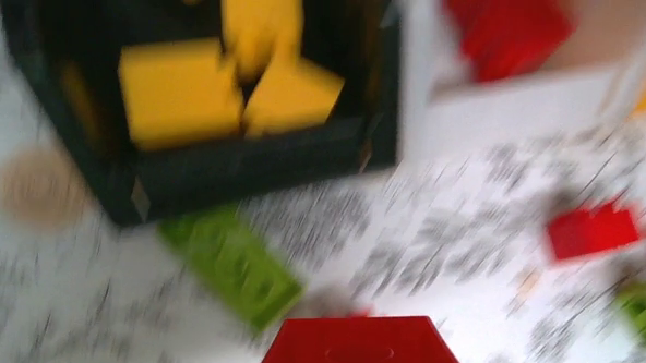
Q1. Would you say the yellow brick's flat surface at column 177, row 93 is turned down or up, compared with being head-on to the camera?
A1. Up.

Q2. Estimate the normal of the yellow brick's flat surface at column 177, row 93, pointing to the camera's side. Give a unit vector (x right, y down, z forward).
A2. x=0.13, y=-0.30, z=-0.95

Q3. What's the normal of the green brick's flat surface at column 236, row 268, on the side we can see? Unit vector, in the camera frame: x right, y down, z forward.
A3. x=0.05, y=-0.25, z=-0.97

